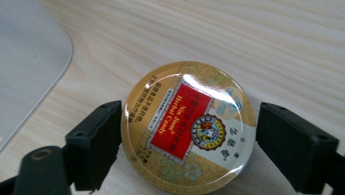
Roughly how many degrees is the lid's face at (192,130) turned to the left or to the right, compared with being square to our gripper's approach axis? 2 degrees left
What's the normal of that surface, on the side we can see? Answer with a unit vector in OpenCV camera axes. (-0.02, -0.28, -0.96)
